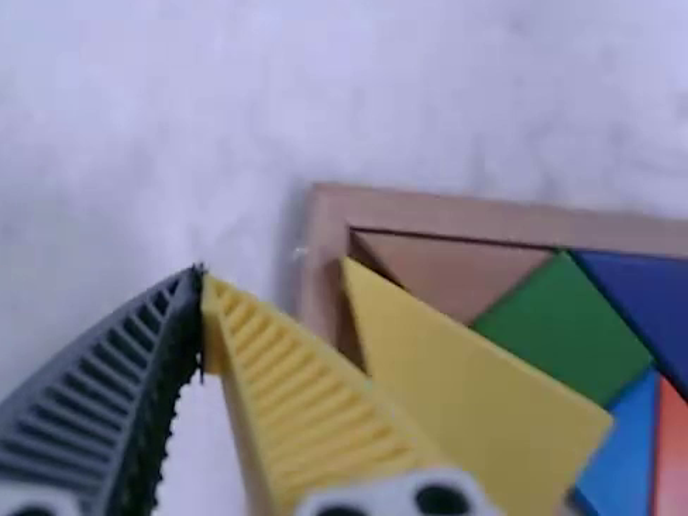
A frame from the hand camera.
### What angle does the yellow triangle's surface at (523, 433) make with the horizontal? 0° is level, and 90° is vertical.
19°

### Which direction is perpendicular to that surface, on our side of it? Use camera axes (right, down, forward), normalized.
x=-0.05, y=-0.08, z=-1.00

